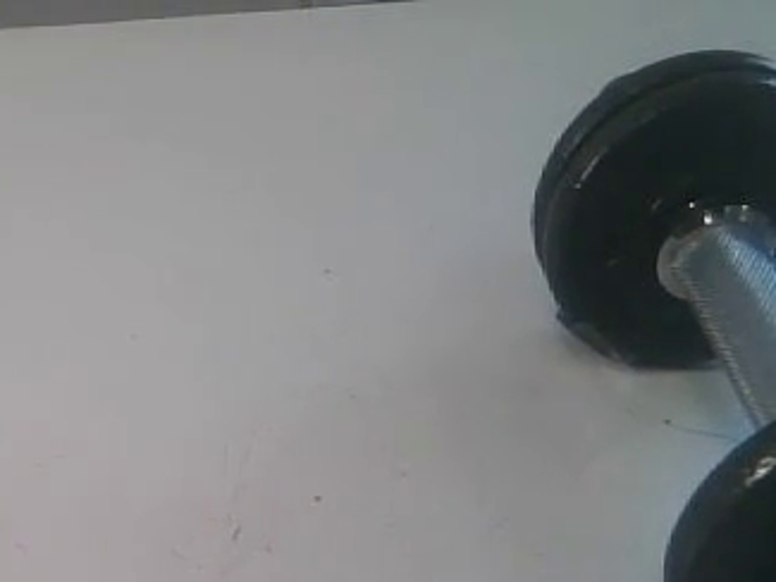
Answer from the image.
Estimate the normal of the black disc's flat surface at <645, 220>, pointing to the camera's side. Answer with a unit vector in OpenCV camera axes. x=0.15, y=0.27, z=-0.95
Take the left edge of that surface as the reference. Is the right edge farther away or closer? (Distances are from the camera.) farther away
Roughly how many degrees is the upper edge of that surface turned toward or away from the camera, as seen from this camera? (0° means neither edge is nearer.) 14 degrees toward
